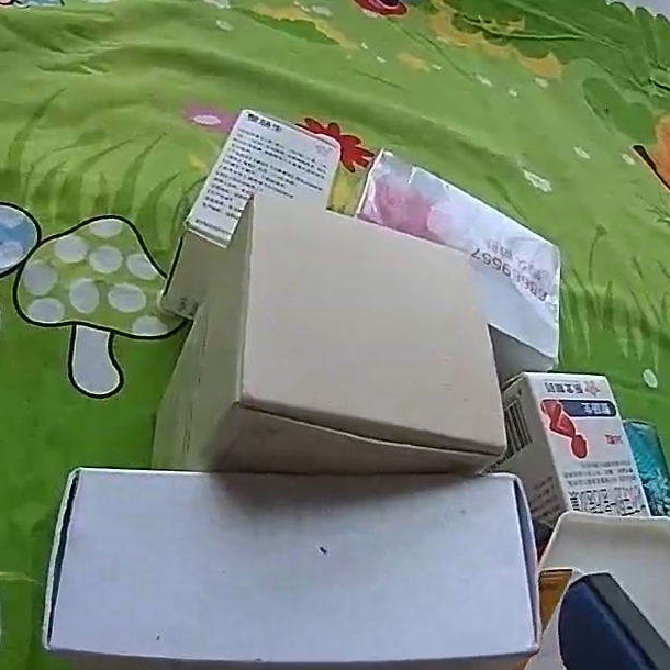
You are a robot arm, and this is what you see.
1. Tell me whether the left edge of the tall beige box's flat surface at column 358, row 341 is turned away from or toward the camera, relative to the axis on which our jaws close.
Toward
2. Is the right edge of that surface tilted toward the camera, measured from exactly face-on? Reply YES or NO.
NO
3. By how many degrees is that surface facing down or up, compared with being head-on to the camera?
36 deg up
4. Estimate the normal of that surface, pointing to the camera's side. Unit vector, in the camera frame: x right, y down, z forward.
x=0.39, y=-0.55, z=-0.74
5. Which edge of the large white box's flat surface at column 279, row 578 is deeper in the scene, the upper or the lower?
Upper
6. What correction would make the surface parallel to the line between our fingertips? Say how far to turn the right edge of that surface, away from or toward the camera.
Turn it 1 deg away from the camera
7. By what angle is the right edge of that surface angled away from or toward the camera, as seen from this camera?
1 deg away
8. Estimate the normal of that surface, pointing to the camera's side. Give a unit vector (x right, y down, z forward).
x=0.07, y=-0.64, z=-0.76
